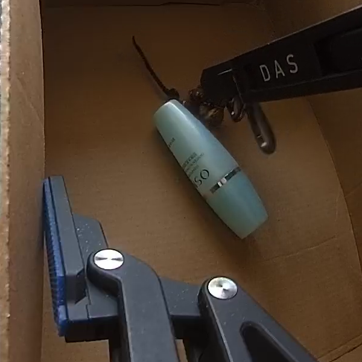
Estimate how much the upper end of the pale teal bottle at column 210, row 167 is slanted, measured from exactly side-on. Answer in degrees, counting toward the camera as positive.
-6
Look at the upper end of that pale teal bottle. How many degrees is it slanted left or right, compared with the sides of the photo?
37° left
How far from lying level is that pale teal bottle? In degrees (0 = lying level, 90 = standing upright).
0°
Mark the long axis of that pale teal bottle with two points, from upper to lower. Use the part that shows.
column 162, row 105 and column 254, row 230
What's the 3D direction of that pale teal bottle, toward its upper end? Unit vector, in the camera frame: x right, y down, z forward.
(-0.59, -0.80, 0.11)
